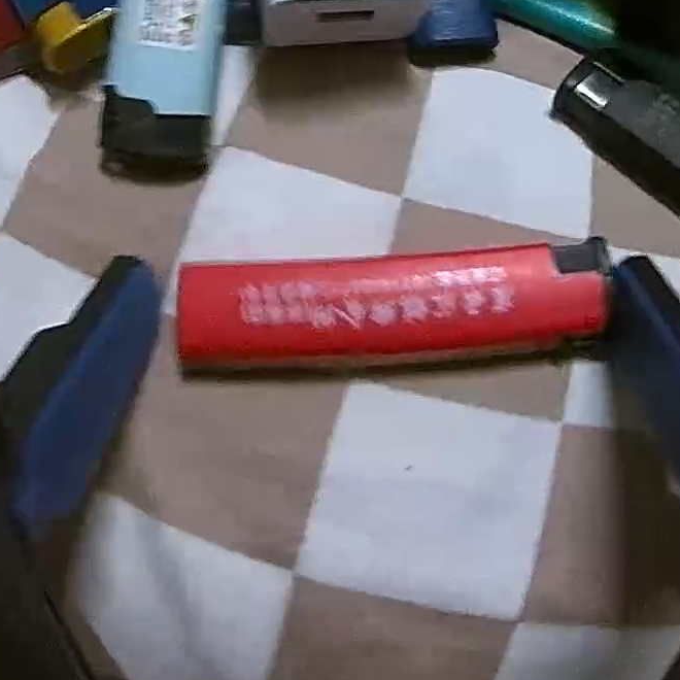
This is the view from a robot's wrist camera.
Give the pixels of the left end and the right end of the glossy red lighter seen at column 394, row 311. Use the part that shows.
column 176, row 313 and column 612, row 291
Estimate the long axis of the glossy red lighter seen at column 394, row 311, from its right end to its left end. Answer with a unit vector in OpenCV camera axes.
(-1.00, 0.03, 0.00)
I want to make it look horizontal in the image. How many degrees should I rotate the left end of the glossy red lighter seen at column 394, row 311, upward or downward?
Turn it up by 3 deg
